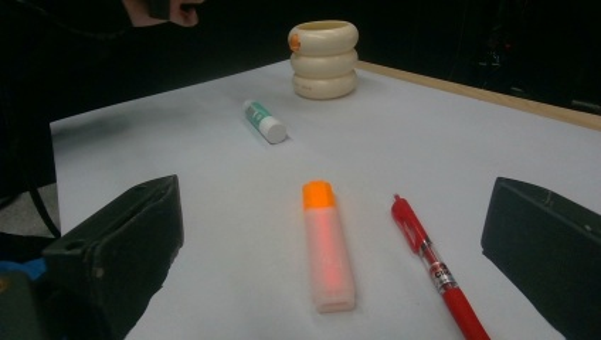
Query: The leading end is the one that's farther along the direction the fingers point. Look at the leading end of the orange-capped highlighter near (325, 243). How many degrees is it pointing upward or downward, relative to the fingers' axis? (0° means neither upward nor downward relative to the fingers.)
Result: 18 degrees up.
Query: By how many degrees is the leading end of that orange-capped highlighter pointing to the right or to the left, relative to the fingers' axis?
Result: 3 degrees left.
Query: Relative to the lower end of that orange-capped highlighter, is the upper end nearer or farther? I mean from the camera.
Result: Farther.
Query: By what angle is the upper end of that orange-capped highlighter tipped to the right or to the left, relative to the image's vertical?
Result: 9 degrees left.
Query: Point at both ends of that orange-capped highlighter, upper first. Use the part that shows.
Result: (316, 181) and (336, 311)
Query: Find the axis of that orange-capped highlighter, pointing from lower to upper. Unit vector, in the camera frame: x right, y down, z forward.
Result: [-0.05, -0.58, 0.81]
